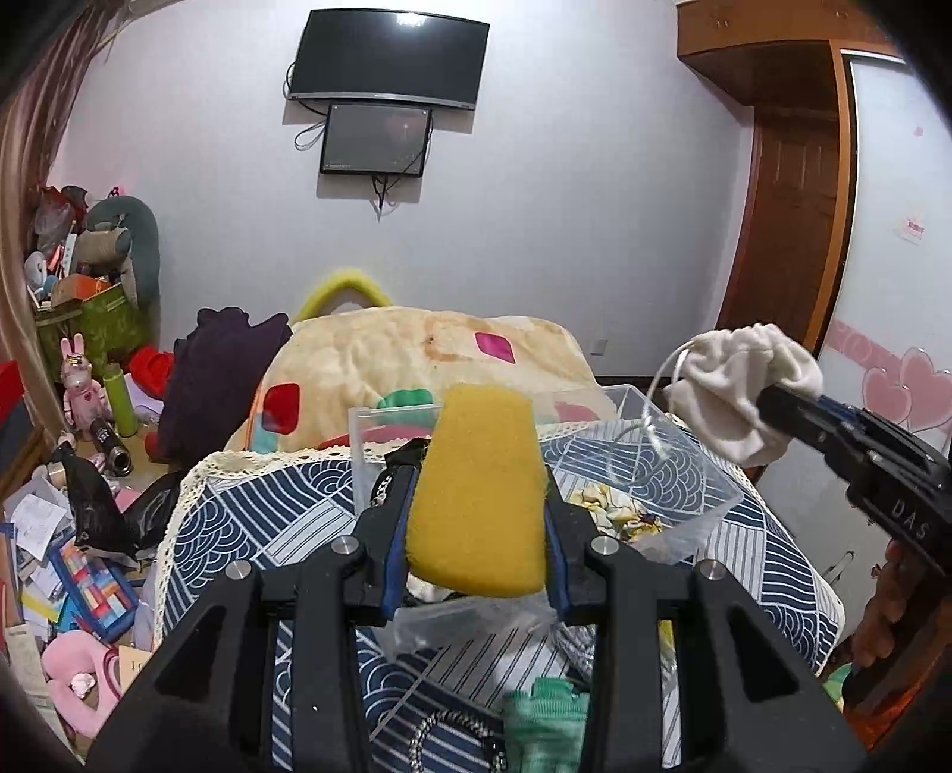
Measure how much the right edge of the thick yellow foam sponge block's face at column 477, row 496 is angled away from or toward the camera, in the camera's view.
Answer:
away by 6 deg
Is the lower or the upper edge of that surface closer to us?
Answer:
lower
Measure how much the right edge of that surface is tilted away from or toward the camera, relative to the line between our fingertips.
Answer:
away by 5 deg
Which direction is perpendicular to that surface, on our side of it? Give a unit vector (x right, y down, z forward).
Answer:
x=0.09, y=-0.67, z=-0.74
